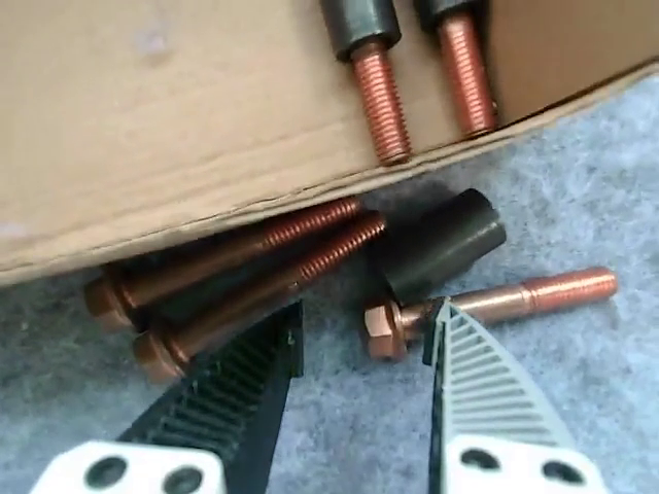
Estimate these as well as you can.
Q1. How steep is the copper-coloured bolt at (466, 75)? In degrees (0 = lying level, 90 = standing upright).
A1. 2°.

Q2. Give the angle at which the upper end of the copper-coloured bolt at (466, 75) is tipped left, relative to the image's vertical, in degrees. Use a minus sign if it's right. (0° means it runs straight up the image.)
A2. 13

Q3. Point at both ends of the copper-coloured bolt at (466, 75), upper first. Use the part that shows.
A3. (452, 13) and (480, 134)

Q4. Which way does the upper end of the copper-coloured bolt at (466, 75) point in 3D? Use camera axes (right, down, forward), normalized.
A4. (-0.27, -0.96, -0.11)

